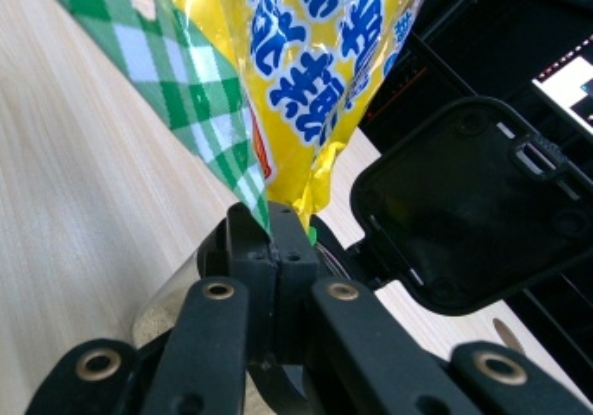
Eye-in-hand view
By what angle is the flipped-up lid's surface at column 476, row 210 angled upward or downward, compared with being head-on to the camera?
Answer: Downward by 1 deg
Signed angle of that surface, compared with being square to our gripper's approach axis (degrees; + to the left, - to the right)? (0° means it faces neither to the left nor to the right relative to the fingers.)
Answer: 41
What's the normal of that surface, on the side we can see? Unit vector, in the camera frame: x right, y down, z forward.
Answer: x=-0.49, y=0.01, z=-0.87
